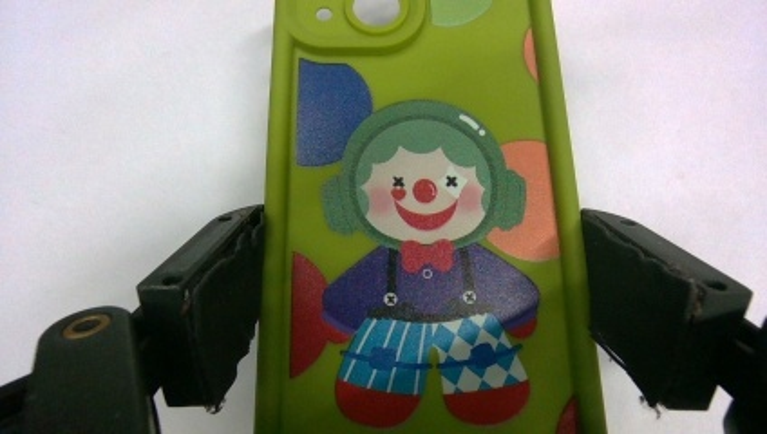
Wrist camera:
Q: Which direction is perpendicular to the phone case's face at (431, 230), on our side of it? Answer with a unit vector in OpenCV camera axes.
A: (0.01, -0.21, -0.98)
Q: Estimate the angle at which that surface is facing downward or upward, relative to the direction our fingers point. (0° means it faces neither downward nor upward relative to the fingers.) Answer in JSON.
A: {"direction": "up", "degrees": 30}
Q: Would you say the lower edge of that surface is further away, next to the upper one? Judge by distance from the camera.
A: No.
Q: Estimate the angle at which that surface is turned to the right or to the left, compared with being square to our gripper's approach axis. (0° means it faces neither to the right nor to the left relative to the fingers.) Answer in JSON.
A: {"direction": "none", "degrees": 0}
